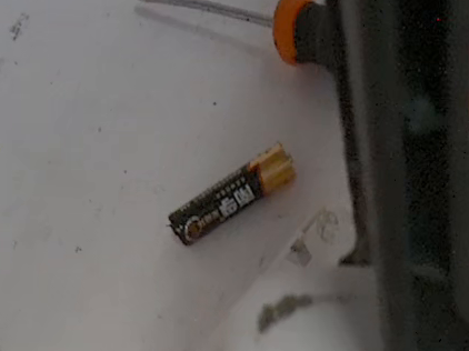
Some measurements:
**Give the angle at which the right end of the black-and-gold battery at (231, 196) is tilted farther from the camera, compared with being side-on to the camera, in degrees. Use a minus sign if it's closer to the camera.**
-2

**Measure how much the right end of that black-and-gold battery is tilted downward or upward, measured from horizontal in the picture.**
33 degrees up.

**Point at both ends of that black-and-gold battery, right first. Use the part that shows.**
(291, 157) and (172, 234)

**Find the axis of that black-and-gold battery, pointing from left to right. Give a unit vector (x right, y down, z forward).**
(0.86, -0.51, -0.03)

